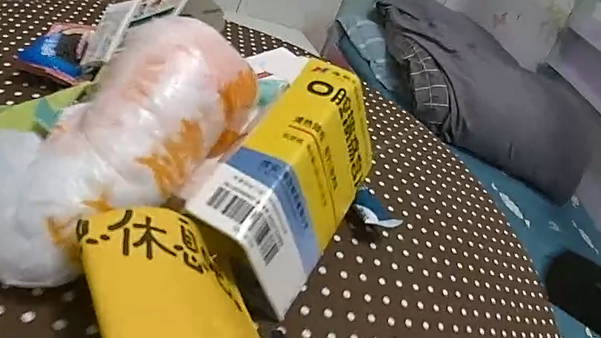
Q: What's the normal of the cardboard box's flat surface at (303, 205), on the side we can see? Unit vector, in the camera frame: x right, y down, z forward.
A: [0.85, 0.18, -0.49]
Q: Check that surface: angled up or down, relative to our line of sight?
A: Down.
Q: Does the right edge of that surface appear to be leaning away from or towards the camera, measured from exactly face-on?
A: Away from the camera.
